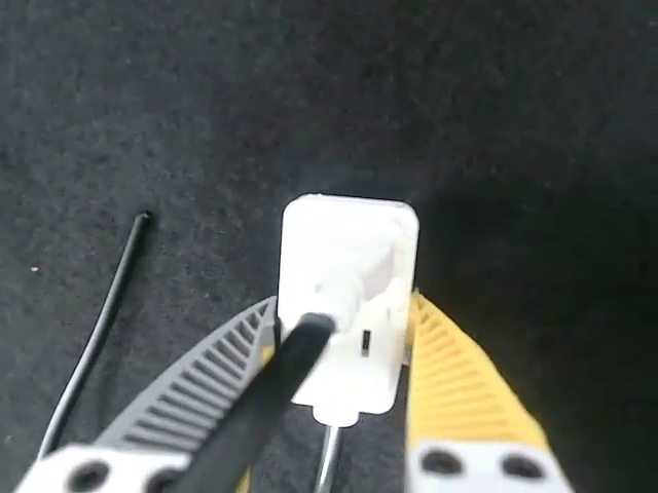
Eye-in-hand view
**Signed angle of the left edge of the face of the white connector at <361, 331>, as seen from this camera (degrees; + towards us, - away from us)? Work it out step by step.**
Normal (right, down, forward): [-0.07, 0.20, -0.98]
Result: 0

